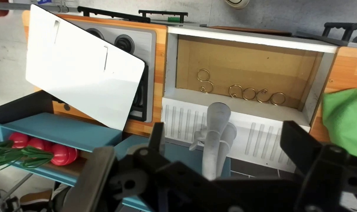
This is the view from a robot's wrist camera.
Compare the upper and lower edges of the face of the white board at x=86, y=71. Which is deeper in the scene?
lower

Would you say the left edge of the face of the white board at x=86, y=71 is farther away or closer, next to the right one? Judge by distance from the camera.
farther away

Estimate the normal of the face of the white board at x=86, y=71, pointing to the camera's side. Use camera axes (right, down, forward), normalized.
(-0.34, 0.34, -0.88)

